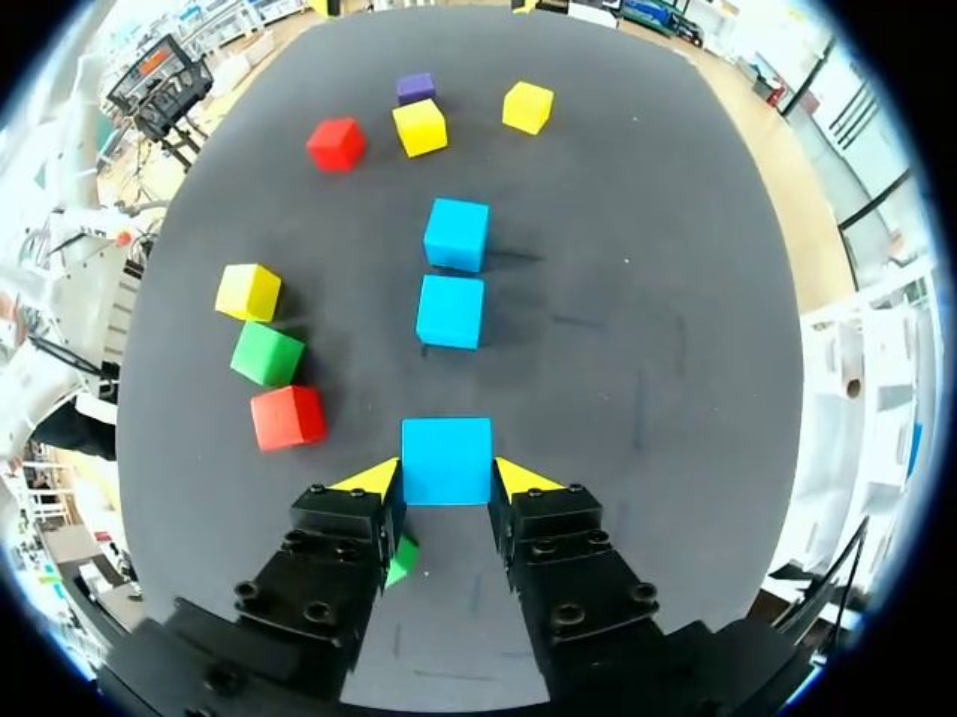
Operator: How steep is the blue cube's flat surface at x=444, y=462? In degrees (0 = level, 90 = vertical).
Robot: 7°.
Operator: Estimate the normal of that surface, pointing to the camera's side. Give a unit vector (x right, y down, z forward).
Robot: (0.06, -0.26, -0.96)
